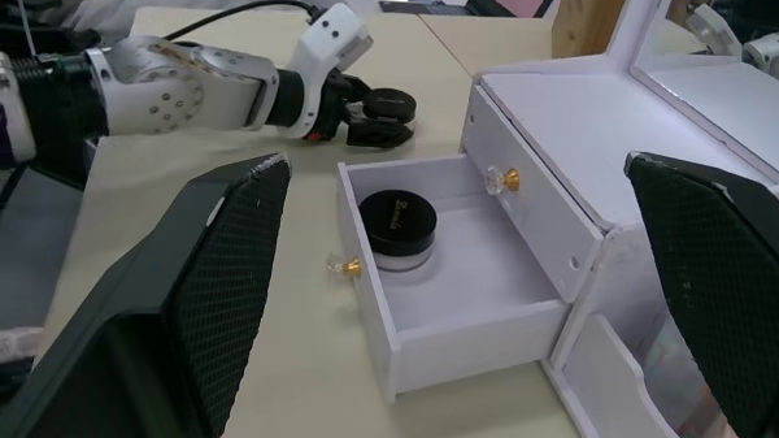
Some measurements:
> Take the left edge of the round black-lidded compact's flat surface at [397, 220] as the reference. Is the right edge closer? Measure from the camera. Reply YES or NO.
NO
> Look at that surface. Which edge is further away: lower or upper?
The upper edge
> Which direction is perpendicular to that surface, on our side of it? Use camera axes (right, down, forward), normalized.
(0.11, -0.71, -0.70)
